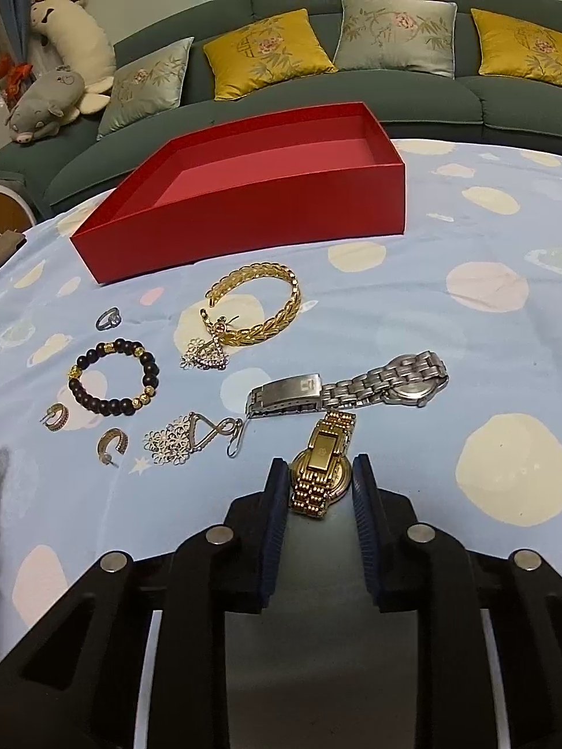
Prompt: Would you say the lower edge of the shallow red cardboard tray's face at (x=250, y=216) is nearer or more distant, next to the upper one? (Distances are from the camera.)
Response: More distant

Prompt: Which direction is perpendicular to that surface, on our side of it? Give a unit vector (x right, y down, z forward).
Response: x=-0.07, y=0.82, z=-0.57

